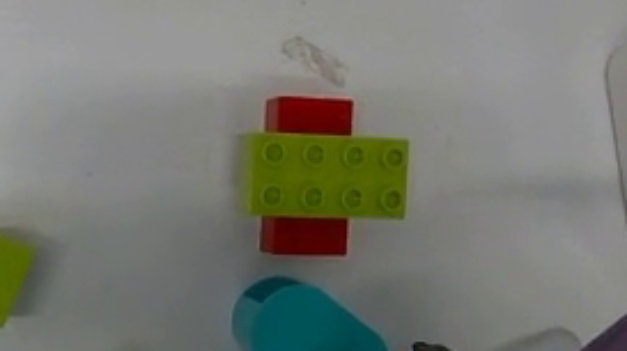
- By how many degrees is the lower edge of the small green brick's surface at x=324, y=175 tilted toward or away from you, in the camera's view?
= 0°.
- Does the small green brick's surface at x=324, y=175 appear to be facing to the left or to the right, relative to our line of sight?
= Right.
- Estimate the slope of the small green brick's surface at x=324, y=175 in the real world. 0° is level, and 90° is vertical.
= 0°.
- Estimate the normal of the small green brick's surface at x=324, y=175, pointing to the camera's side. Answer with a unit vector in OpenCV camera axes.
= (0.33, -0.01, -0.94)
